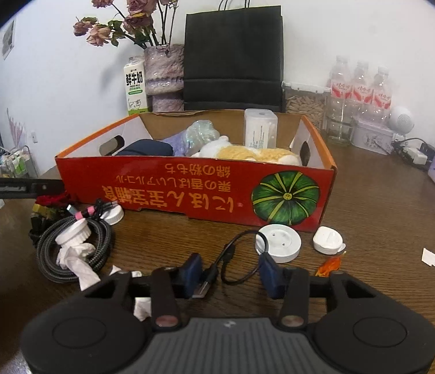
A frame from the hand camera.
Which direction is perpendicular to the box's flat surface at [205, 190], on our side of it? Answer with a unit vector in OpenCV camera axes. [-0.23, 0.54, -0.81]
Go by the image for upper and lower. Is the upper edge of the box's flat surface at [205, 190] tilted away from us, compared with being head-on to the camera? no
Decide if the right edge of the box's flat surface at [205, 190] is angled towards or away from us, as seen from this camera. towards us
